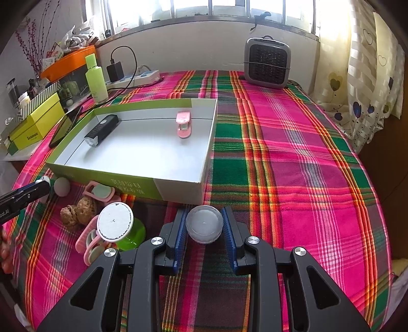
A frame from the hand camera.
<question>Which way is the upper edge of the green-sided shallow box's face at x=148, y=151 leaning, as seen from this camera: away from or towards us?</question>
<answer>away</answer>
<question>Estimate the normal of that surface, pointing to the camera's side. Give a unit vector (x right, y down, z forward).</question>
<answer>[-0.04, -0.66, -0.75]</answer>
